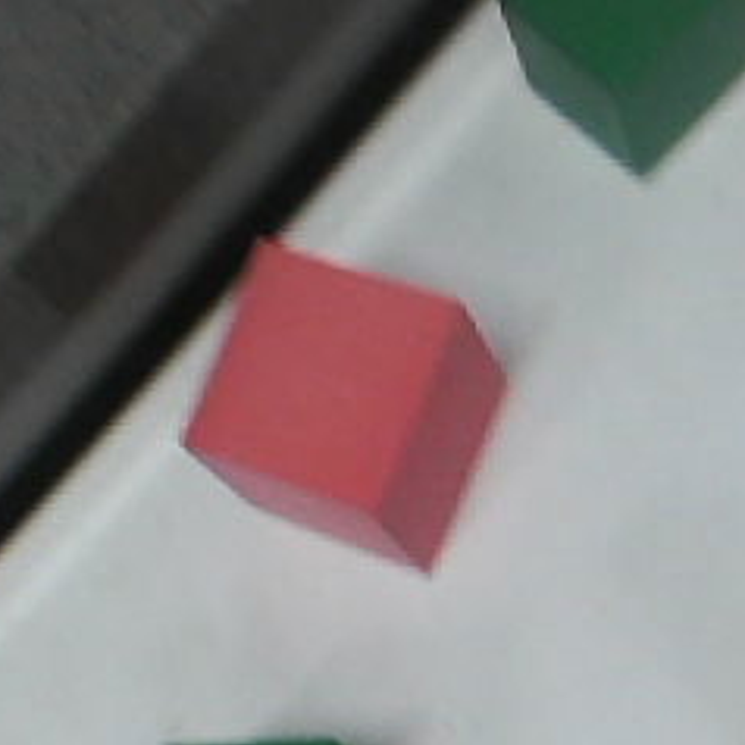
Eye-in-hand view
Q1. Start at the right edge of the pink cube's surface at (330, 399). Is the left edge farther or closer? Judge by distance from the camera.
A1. Farther.

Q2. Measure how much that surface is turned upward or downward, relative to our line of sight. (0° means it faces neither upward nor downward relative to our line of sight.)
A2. 20° up.

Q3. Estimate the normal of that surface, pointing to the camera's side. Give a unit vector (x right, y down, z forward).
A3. [-0.29, -0.34, -0.89]

